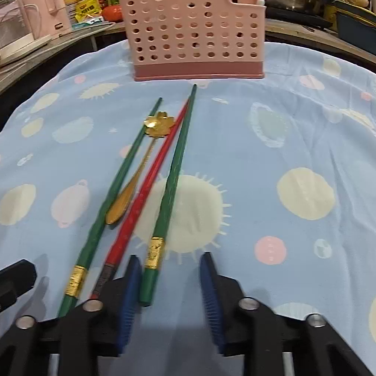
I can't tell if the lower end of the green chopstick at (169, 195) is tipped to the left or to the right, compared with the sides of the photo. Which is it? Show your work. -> Ends: lower (143, 305); upper (195, 84)
Result: left
